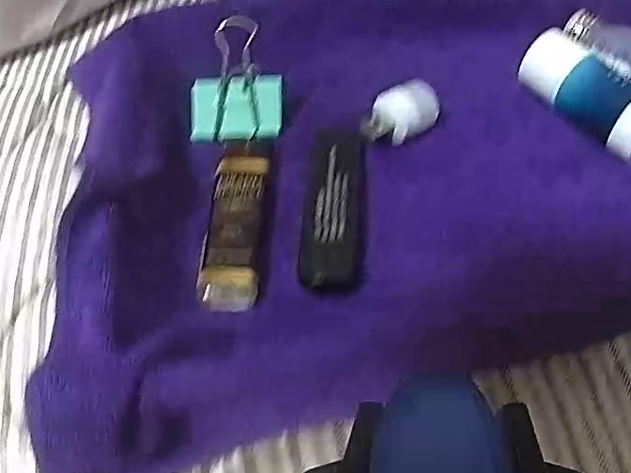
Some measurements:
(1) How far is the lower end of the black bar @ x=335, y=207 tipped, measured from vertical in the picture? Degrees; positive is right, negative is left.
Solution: -5
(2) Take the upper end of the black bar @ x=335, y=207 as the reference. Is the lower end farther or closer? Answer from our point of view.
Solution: closer
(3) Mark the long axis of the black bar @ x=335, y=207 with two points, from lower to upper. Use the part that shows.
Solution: x=328, y=293 and x=344, y=122
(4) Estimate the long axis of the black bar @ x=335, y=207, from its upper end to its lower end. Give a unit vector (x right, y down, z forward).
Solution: x=-0.08, y=0.80, z=-0.60
